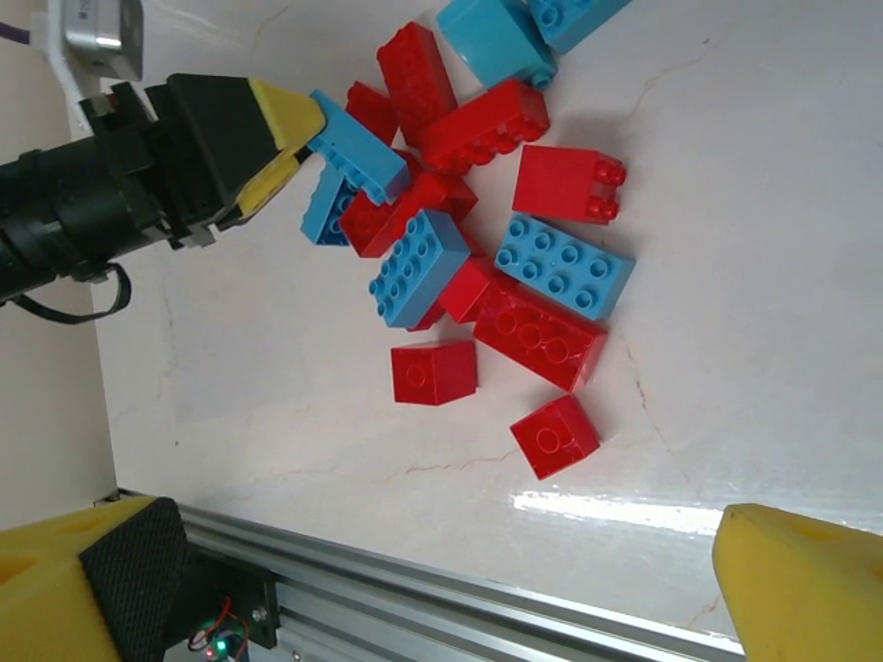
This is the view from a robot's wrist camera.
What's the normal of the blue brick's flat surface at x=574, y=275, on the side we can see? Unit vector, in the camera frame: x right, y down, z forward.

x=-0.61, y=0.08, z=-0.79

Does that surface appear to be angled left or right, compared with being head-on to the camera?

Left.

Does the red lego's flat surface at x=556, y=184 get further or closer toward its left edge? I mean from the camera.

Further.

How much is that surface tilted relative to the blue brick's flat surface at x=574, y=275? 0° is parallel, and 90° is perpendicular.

2°.

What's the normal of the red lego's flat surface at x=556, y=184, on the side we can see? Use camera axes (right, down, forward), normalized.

x=-0.59, y=0.10, z=-0.80

